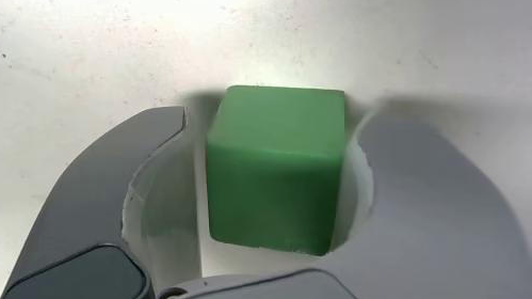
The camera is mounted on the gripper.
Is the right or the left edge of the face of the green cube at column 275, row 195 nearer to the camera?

right

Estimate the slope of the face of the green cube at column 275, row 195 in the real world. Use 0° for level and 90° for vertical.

10 degrees

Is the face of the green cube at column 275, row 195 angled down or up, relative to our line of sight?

down

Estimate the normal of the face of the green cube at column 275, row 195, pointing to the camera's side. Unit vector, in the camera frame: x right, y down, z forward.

x=-0.14, y=0.42, z=-0.90

